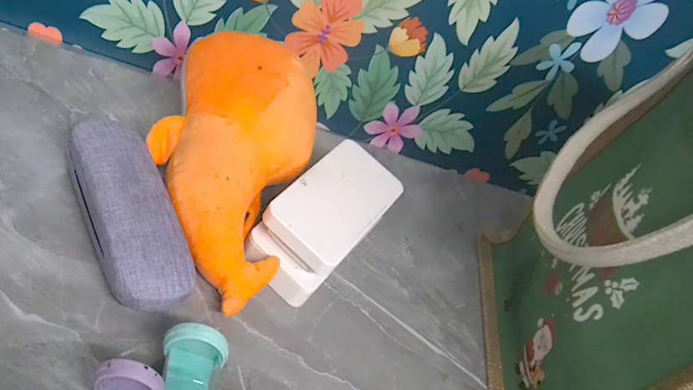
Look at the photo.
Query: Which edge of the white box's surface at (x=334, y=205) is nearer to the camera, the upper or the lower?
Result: Lower.
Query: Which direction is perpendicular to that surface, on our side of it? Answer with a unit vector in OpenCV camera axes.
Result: x=0.51, y=-0.63, z=-0.59
